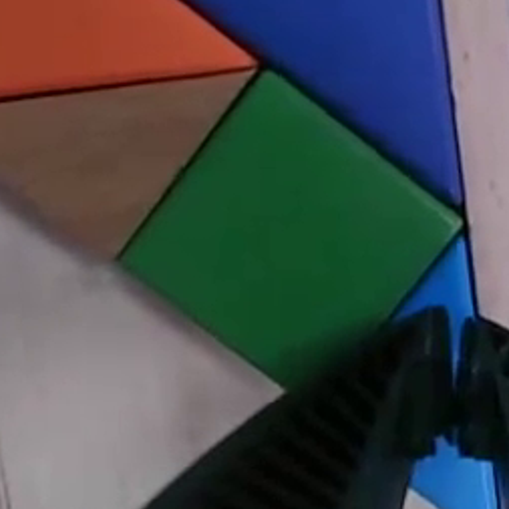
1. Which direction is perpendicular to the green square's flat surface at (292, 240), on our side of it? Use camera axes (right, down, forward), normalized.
[-0.20, 0.18, -0.96]
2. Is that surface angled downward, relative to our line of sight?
Yes
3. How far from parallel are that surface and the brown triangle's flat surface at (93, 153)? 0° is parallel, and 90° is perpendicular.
1°
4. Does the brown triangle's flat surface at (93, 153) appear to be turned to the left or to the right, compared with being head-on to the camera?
To the left
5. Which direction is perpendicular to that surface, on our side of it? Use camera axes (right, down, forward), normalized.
[-0.21, 0.19, -0.96]
